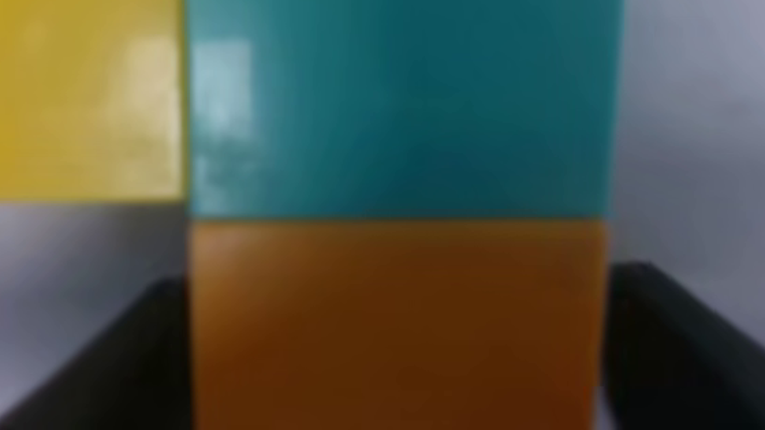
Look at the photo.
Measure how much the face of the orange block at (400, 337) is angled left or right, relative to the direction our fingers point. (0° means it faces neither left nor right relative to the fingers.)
2° left

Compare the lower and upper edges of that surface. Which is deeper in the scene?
The lower edge

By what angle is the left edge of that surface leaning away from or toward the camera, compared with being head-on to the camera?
2° toward the camera

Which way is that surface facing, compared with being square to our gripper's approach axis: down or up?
Up

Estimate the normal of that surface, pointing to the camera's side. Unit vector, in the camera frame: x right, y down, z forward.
x=0.01, y=0.32, z=-0.95

